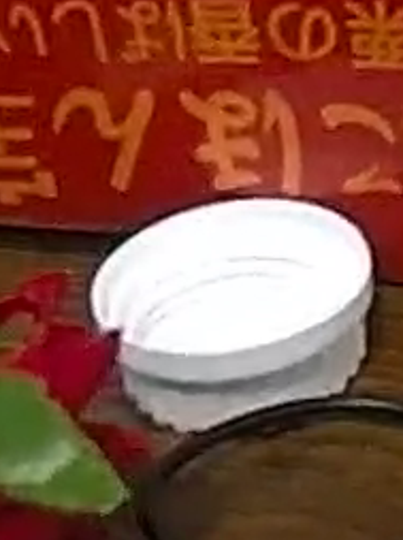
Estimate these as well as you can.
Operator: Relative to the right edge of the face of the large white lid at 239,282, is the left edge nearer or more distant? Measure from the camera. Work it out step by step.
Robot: Normal (right, down, forward): (-0.18, -0.78, -0.59)
Result: More distant
